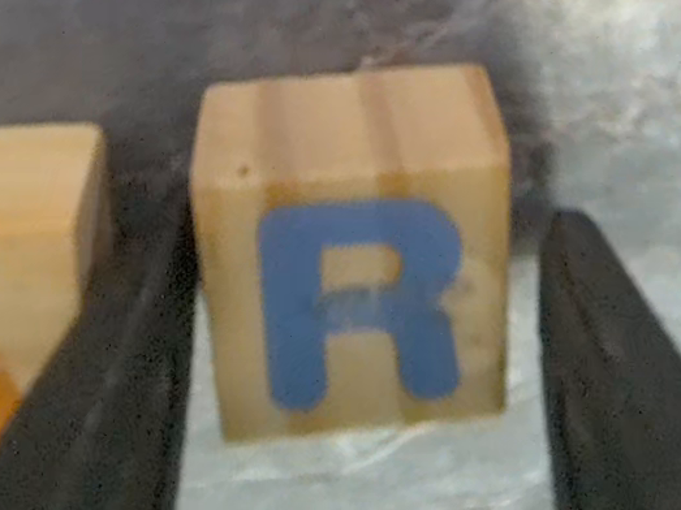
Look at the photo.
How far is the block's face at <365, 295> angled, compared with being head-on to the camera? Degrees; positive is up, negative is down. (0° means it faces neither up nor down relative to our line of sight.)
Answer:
-41
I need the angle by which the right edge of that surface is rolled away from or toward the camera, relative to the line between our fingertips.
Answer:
Away by 2°
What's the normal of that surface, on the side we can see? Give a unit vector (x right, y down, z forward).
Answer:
x=0.04, y=0.62, z=-0.78
